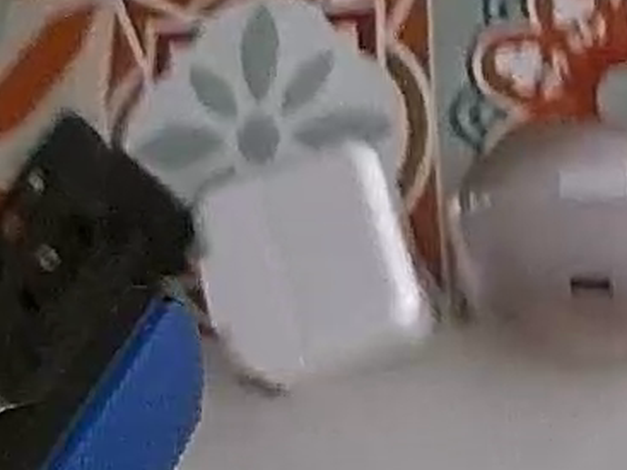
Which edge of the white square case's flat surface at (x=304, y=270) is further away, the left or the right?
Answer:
The left edge.
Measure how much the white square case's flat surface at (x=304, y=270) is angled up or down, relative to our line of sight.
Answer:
14° up.
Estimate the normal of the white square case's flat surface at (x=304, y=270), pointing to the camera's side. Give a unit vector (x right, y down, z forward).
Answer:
(-0.28, -0.27, -0.92)
